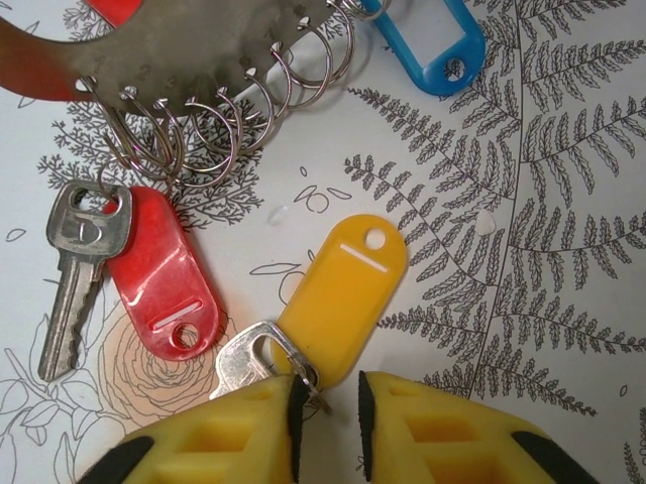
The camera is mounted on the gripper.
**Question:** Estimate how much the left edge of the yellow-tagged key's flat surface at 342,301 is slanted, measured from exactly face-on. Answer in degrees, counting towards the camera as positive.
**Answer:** 4

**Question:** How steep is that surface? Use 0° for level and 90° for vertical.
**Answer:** 1 degree

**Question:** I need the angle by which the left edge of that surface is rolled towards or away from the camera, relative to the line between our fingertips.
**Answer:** 2 degrees towards

